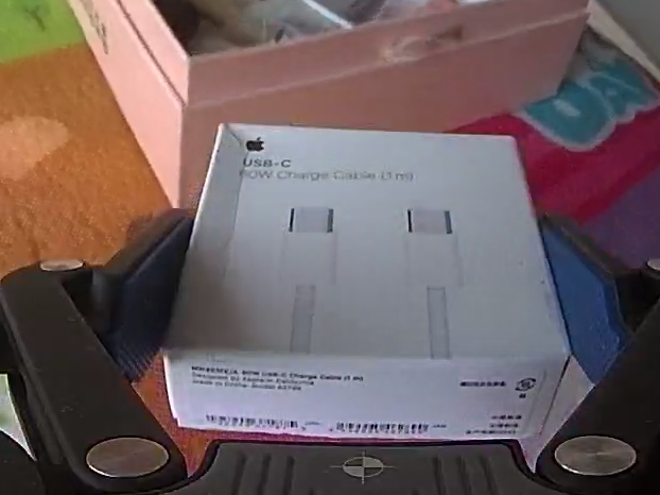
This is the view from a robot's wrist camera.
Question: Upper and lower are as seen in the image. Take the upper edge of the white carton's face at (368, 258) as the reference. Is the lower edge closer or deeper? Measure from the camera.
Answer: Closer

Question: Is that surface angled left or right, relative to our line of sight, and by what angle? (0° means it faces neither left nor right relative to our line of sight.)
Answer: 2° right

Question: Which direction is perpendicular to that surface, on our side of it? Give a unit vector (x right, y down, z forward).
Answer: x=0.00, y=-0.67, z=-0.75

